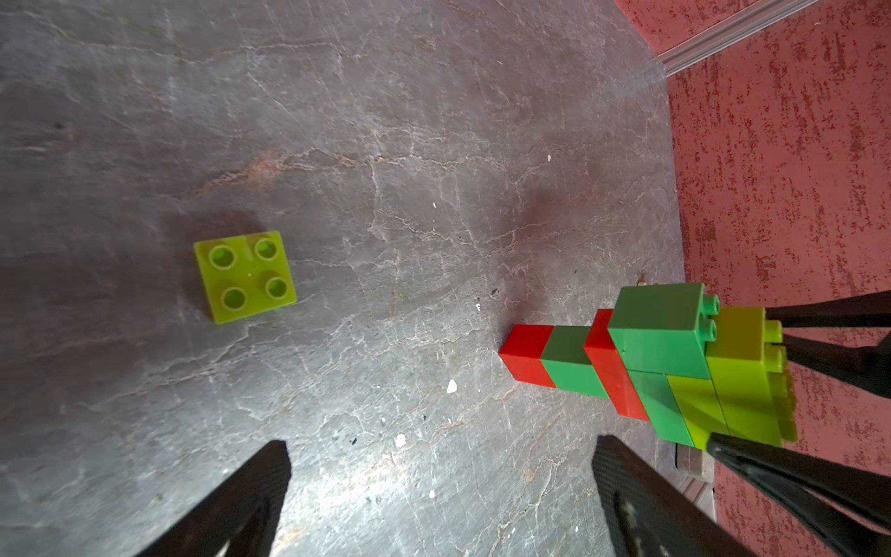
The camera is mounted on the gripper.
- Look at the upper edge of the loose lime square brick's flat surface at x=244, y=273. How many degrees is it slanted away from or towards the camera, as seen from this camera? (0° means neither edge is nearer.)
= away from the camera by 8 degrees
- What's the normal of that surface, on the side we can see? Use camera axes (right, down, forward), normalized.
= (0.62, -0.12, -0.78)
